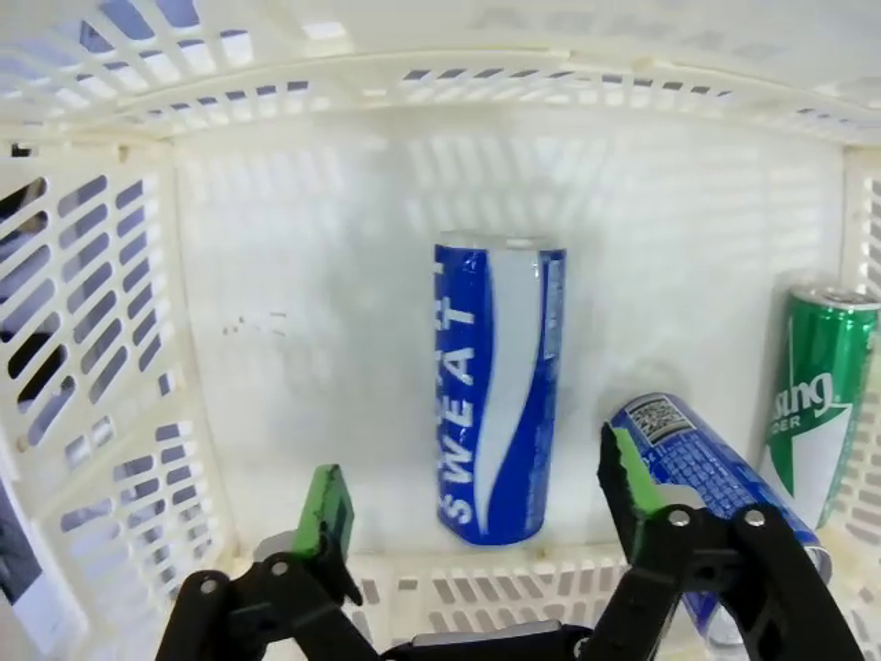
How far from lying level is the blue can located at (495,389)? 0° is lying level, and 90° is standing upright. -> 2°
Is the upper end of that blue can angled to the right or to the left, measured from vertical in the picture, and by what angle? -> right by 3°
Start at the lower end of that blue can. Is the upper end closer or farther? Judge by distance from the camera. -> closer
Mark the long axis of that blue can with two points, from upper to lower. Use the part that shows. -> (500,233) and (487,546)
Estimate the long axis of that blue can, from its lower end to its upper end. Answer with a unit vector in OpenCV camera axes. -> x=0.00, y=-0.96, z=-0.29
